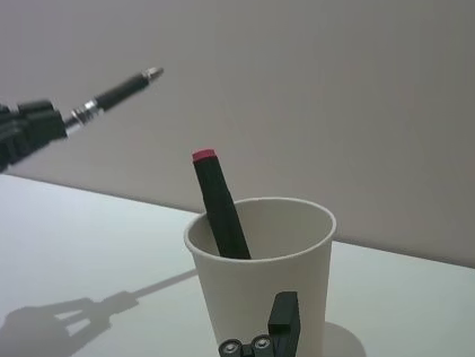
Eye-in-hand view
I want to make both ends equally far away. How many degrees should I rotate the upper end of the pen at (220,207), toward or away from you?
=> Turn it 2 degrees toward me
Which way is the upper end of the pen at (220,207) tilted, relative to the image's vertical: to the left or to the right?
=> To the left
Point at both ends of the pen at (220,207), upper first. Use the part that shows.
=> (203,149) and (236,263)
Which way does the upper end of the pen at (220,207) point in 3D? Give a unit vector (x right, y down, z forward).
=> [-0.26, -0.96, 0.09]
